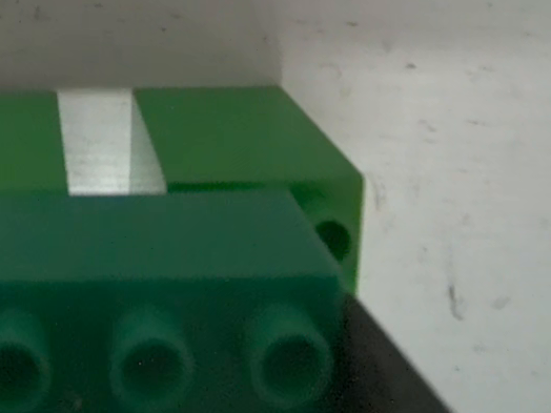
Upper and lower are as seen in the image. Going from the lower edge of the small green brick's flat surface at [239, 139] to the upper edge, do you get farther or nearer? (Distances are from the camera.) Farther.
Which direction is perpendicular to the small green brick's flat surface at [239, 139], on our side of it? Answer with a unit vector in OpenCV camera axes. (0.09, -0.88, -0.46)
